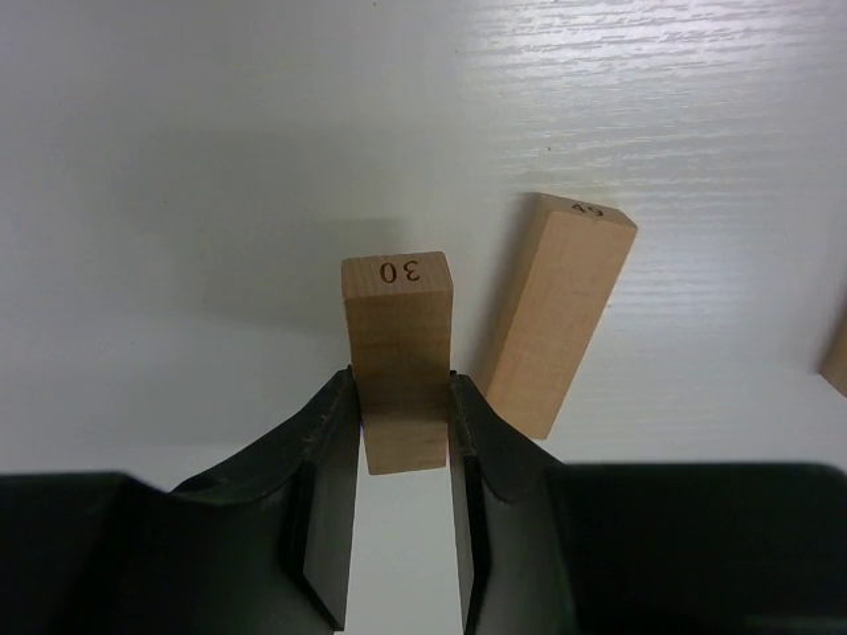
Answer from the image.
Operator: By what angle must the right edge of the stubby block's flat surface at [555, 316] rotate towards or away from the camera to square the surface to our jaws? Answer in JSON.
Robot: {"turn": "away", "degrees": 2}
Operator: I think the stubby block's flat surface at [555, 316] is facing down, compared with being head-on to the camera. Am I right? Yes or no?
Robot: Yes.
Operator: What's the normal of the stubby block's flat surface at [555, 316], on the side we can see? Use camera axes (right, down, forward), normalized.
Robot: (-0.03, 0.50, -0.86)
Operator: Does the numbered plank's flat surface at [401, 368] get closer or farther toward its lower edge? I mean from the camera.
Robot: Farther.
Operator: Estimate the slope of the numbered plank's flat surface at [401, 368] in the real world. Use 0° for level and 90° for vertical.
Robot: 11 degrees.
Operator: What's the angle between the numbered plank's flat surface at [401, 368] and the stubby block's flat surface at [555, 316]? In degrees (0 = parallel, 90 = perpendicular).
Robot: 12 degrees.
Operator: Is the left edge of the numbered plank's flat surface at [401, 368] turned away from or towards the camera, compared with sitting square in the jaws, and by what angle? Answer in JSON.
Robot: {"direction": "towards", "degrees": 3}
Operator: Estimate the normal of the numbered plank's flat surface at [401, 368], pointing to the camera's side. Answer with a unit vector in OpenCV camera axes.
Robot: (0.05, 0.66, -0.75)
